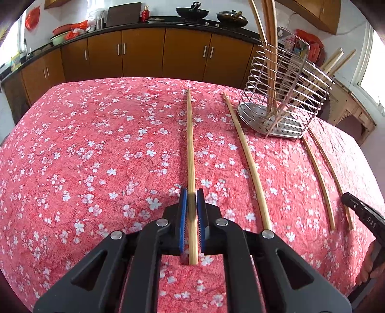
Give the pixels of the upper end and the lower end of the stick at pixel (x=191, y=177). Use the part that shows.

(x=188, y=88) and (x=193, y=264)

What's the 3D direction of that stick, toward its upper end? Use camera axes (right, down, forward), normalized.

x=-0.03, y=-0.77, z=0.64

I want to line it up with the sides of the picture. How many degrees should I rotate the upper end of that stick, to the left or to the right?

turn it right by 2 degrees

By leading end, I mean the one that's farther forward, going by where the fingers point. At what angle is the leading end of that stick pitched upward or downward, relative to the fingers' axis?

up by 35 degrees

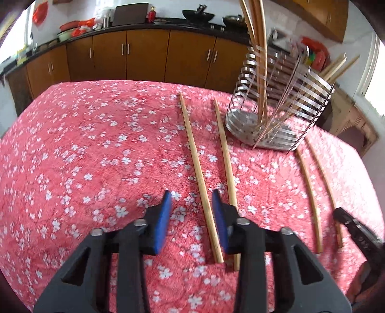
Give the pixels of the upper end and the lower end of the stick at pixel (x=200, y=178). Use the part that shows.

(x=179, y=91) and (x=219, y=263)

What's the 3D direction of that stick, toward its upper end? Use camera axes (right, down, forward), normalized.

x=-0.17, y=-0.78, z=0.60

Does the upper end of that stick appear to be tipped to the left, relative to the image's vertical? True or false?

true

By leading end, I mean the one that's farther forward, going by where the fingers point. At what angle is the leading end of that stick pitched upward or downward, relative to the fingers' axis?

up by 37 degrees

